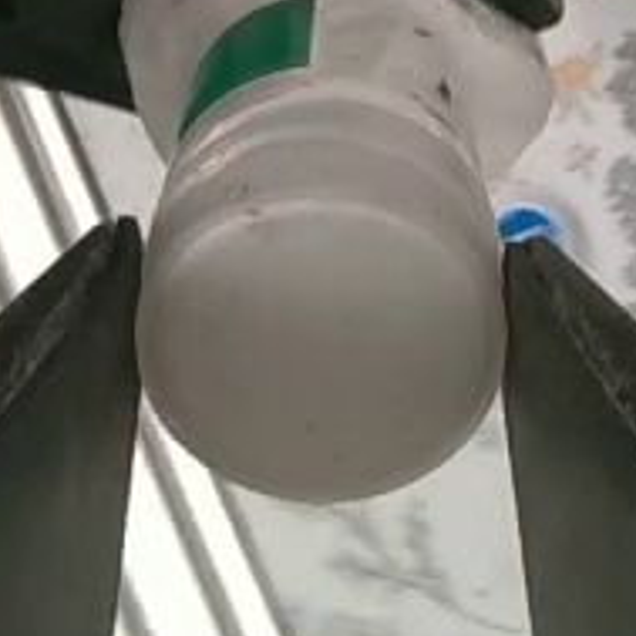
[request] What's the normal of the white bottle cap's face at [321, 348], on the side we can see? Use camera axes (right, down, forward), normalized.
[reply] (-0.01, 0.47, -0.88)
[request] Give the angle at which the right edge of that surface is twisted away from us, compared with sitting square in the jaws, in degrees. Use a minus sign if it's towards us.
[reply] 1
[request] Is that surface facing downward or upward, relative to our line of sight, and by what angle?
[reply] 29 degrees down
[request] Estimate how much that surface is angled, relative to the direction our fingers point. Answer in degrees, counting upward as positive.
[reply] 32
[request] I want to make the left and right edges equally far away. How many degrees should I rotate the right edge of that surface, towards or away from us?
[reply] 0 degrees
